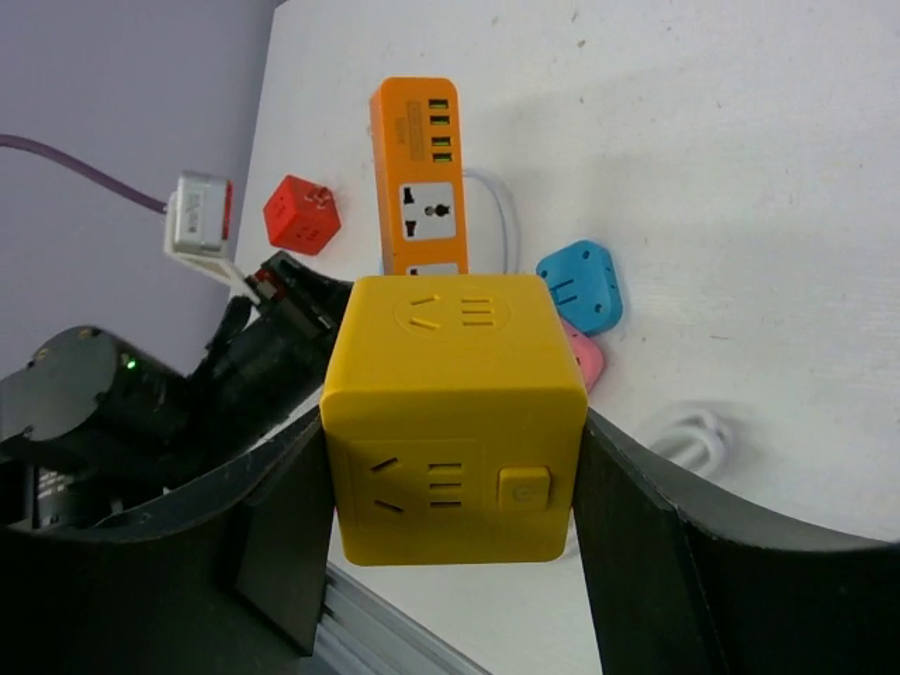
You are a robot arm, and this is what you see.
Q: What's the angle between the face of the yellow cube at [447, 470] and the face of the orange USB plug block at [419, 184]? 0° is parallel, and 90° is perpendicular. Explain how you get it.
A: Normal (right, down, forward): x=0.00, y=0.45, z=-0.90
Other normal: x=0.23, y=0.17, z=-0.96
Result: 21°
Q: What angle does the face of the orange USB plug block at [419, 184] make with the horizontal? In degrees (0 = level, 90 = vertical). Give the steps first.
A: Normal (right, down, forward): x=0.23, y=0.17, z=-0.96
Up: x=-0.70, y=-0.12, z=-0.71
Result: 61°
